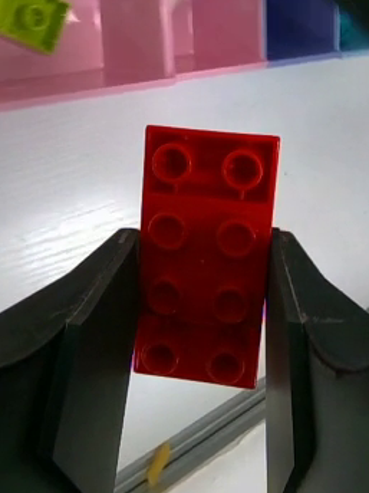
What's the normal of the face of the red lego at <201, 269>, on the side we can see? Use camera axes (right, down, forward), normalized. (-0.14, 0.23, -0.96)
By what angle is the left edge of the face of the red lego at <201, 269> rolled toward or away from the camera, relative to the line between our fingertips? away by 5°
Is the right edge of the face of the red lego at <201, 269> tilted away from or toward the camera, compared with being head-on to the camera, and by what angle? toward by 6°
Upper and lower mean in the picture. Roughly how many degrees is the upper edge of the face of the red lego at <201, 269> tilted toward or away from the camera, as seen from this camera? toward by 16°
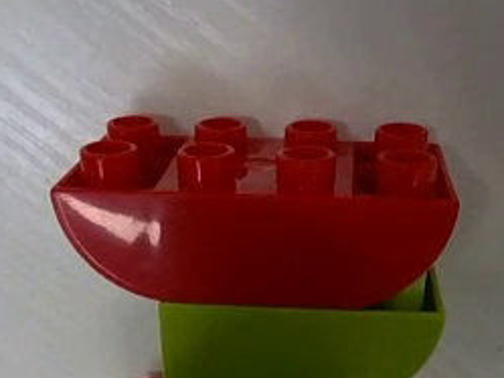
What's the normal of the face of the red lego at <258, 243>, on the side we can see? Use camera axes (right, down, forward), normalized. (-0.07, 0.35, -0.93)
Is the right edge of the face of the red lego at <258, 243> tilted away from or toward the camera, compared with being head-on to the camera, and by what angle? toward by 4°
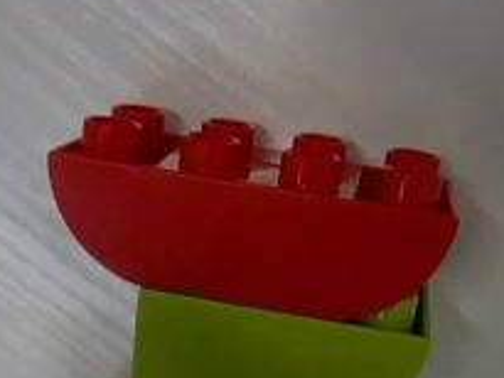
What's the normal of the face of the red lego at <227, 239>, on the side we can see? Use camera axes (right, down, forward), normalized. (-0.15, 0.19, -0.97)
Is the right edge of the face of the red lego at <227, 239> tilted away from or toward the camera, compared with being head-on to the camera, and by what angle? toward by 10°
